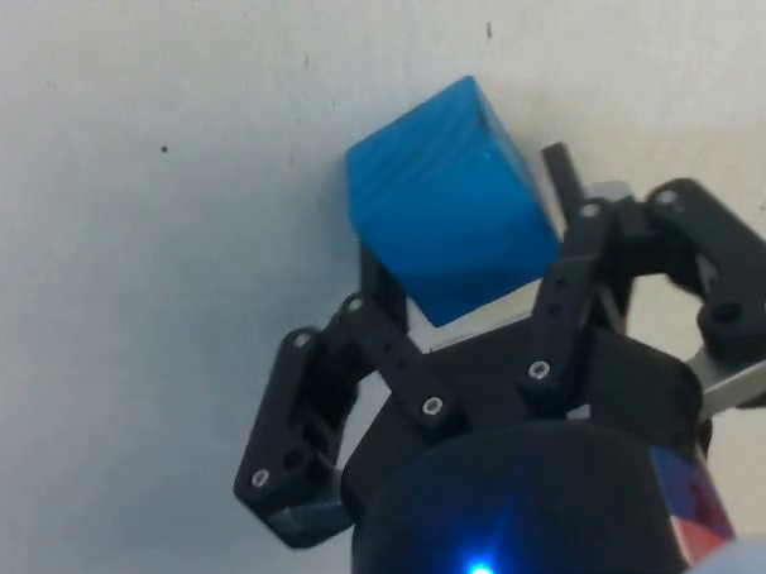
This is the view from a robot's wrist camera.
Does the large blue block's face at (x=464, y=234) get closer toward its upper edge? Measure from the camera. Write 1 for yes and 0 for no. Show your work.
Normal (right, down, forward): (0.01, 0.56, -0.83)
Result: 1
